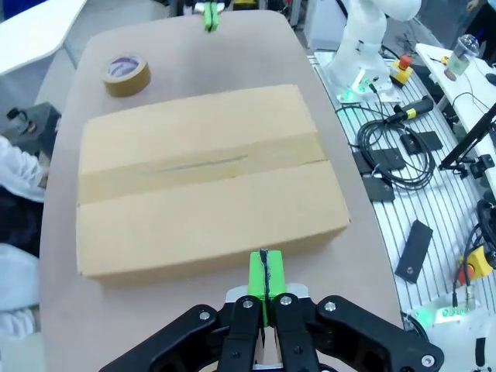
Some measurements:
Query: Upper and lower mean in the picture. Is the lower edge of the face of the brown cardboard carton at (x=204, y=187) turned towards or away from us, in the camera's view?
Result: Towards us
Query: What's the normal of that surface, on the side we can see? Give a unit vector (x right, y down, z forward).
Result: [0.06, -0.43, -0.90]
